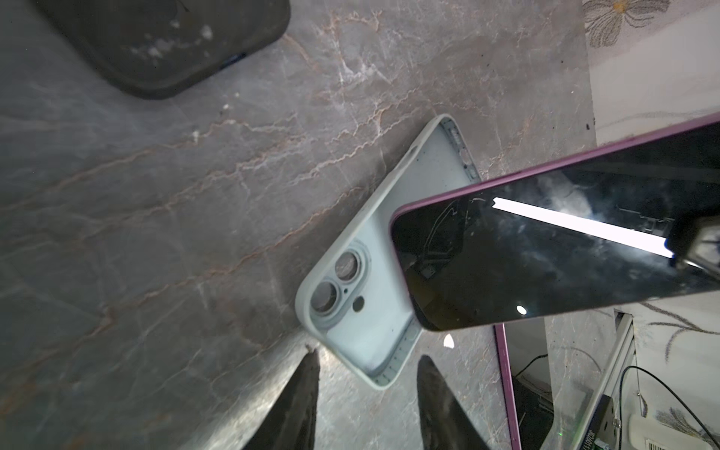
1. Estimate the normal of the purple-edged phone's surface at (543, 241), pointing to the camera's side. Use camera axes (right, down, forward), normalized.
x=-0.23, y=0.32, z=-0.92
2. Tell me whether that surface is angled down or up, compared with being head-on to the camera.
Down.
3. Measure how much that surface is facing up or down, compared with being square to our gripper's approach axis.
8 degrees up.
